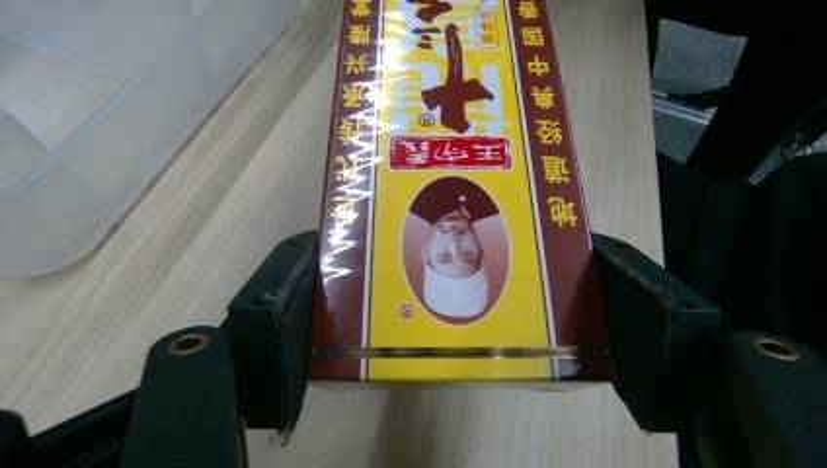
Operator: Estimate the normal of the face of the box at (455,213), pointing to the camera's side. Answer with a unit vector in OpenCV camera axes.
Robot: (-0.01, -0.39, -0.92)
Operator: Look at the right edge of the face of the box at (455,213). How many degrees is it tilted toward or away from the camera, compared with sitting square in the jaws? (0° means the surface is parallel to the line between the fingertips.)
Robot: 0 deg
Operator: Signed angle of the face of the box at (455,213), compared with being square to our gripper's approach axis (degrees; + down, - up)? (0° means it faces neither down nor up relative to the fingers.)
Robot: -41
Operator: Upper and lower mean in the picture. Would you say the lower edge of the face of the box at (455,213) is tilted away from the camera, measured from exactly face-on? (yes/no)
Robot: No
